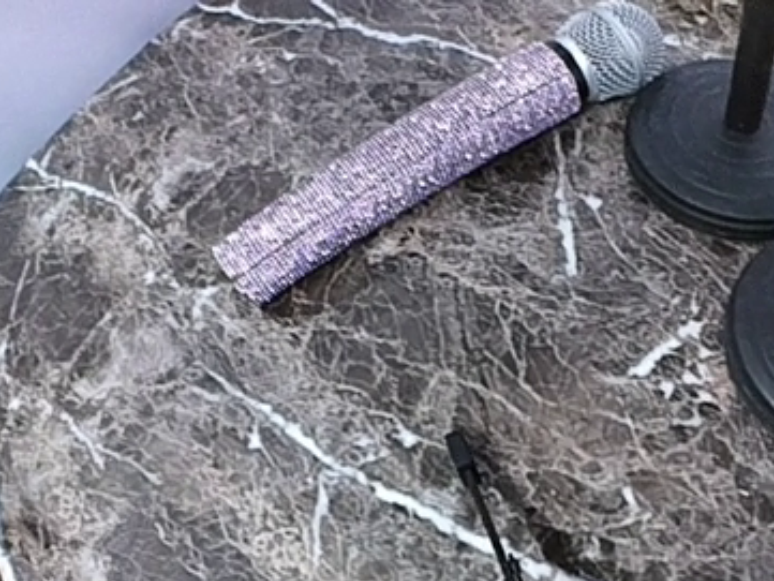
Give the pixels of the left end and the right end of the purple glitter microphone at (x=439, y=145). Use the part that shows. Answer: (x=233, y=284) and (x=658, y=27)
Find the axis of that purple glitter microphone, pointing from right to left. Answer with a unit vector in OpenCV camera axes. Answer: (-0.83, 0.56, 0.00)
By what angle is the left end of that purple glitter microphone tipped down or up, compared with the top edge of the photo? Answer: down by 31 degrees
